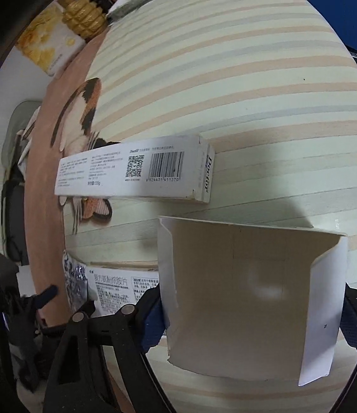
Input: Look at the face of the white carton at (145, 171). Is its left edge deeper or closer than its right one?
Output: deeper
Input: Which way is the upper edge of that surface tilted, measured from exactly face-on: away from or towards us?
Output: away from us
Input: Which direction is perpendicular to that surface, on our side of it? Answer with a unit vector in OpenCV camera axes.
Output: x=-0.45, y=-0.10, z=-0.89
